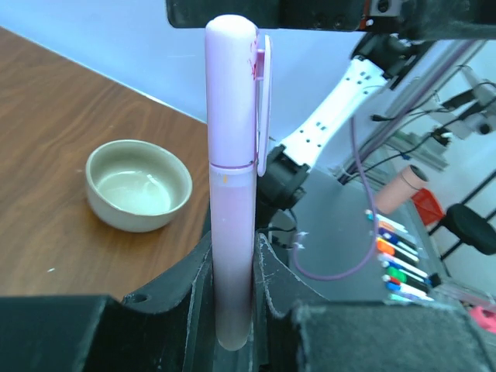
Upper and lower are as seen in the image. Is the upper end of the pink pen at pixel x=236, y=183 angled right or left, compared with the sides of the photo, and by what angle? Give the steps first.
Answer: Ends: upper x=240, y=15; lower x=232, y=349
Result: Right by 1 degree
